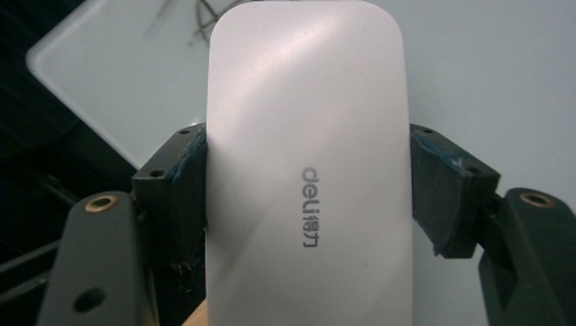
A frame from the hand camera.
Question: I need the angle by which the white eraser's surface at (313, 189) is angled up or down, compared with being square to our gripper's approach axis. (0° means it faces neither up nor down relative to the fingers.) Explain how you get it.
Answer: Normal (right, down, forward): [-0.01, -0.06, -1.00]
Fingers: [0.00, -0.30, 0.95]
Result: 21 degrees up

